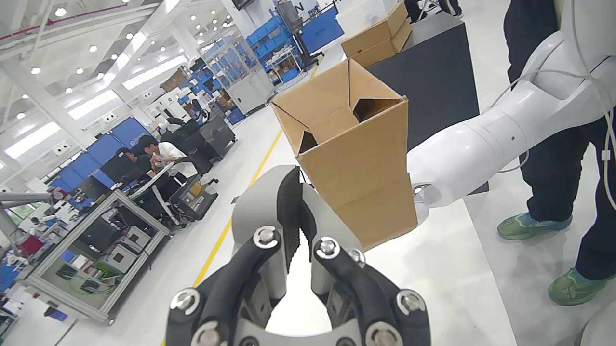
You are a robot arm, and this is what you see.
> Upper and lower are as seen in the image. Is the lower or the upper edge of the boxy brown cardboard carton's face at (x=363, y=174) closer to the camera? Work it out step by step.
Normal (right, down, forward): (0.22, 0.61, -0.76)
Result: the upper edge
